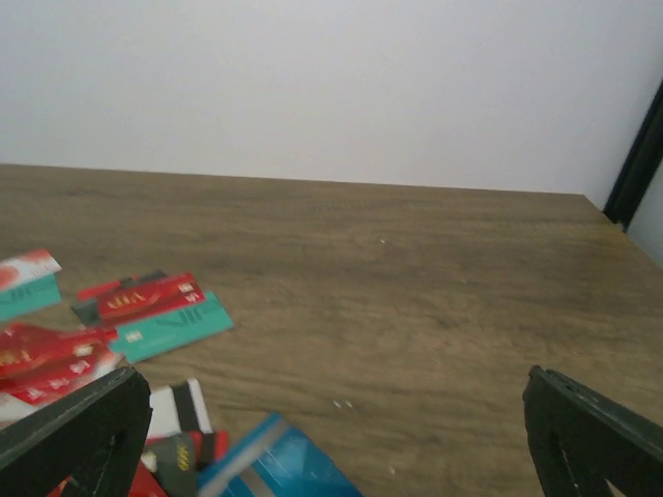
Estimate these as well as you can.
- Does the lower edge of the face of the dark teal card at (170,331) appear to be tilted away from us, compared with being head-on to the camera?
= no
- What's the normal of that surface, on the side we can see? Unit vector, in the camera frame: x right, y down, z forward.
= x=0.06, y=-0.85, z=-0.53
